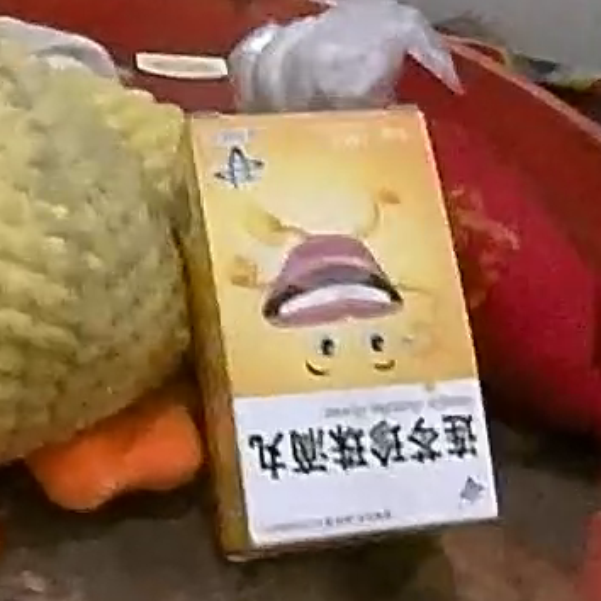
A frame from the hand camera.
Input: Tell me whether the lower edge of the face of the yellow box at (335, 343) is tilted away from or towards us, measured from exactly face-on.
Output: Towards
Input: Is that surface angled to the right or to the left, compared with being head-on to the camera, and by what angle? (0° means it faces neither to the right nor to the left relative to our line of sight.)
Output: Right by 16°
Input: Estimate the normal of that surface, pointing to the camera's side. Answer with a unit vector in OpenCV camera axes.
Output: [0.24, -0.26, -0.93]
